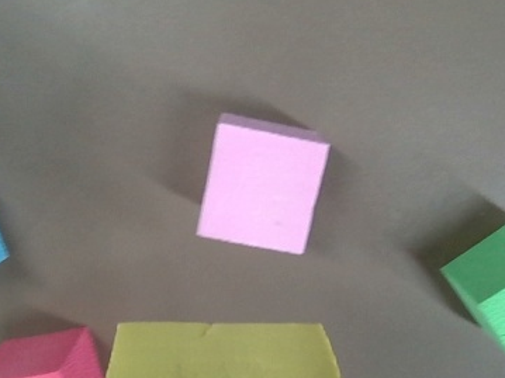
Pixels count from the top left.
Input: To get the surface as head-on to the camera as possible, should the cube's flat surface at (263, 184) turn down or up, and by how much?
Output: turn it up by 12 degrees
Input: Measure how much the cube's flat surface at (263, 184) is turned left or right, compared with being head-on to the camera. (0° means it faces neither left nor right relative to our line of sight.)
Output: right by 2 degrees
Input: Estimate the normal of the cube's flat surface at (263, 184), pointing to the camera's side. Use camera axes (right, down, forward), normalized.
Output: [0.01, 0.22, -0.98]
